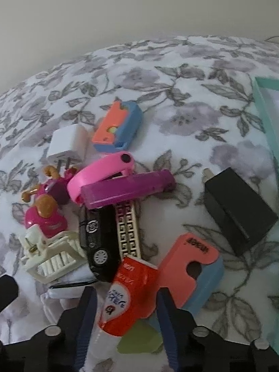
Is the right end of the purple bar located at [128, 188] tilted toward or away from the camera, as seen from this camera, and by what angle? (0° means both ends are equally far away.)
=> Away by 28°
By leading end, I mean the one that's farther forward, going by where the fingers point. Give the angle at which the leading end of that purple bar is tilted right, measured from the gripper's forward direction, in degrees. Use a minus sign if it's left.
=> 64
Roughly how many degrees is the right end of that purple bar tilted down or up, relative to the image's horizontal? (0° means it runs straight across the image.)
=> Up by 14°
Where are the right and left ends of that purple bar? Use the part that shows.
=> [174, 177] and [82, 200]
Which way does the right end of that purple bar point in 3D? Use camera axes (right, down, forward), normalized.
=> [0.84, -0.21, 0.49]
